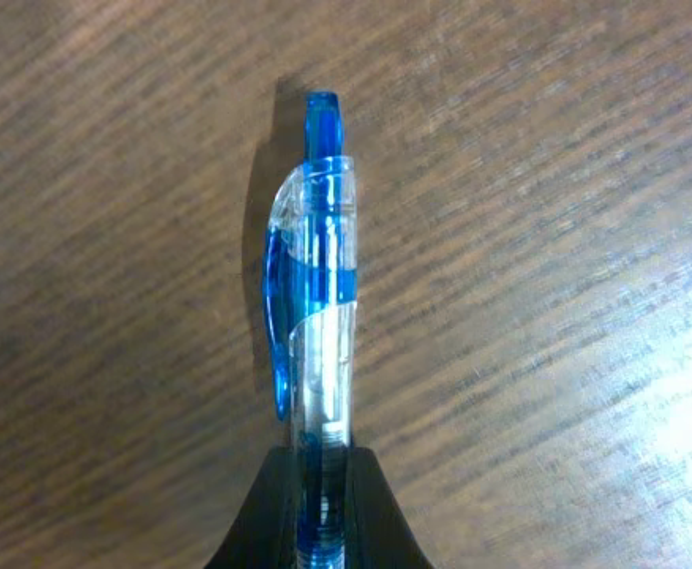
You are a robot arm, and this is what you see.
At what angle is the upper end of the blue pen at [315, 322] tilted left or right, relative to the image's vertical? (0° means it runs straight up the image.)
1 degree left
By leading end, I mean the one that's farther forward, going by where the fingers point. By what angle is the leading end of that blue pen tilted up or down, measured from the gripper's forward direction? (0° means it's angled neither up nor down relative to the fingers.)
70 degrees up
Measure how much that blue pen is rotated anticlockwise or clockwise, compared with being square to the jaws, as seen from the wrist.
1 degree anticlockwise
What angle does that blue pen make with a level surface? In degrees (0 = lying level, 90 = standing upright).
5 degrees
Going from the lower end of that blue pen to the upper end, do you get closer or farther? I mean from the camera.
Closer
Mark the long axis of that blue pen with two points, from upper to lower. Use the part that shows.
[312, 92] and [317, 568]
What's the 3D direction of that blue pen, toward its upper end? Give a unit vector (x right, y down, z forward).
x=-0.01, y=-1.00, z=-0.08
